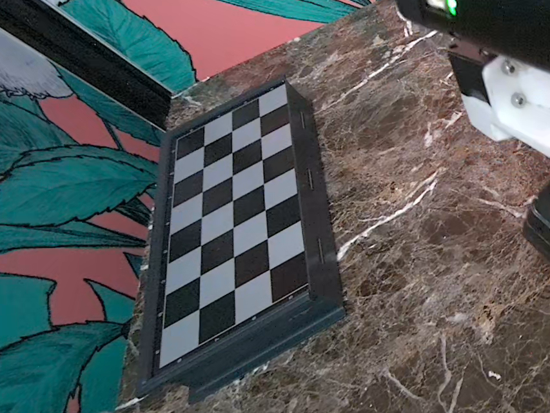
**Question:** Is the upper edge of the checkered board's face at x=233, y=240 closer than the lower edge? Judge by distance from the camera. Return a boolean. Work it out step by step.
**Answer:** Normal (right, down, forward): x=-0.66, y=-0.48, z=-0.58
Result: false

